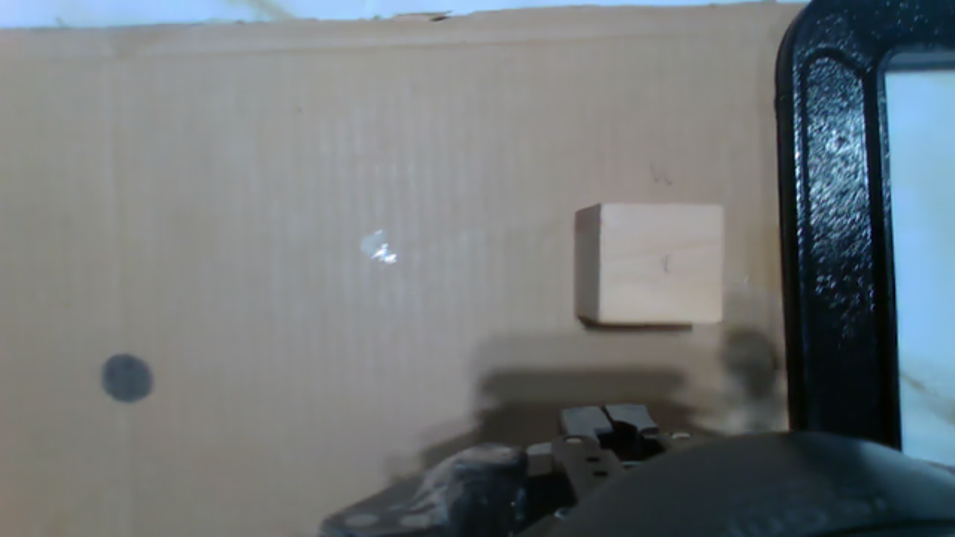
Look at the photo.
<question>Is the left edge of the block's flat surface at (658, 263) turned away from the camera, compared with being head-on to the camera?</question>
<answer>No</answer>
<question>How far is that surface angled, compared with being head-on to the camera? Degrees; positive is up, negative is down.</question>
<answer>2</answer>
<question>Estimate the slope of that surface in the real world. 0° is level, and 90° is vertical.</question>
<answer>1°</answer>
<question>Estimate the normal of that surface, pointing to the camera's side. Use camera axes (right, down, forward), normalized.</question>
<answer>x=0.09, y=-0.03, z=-1.00</answer>
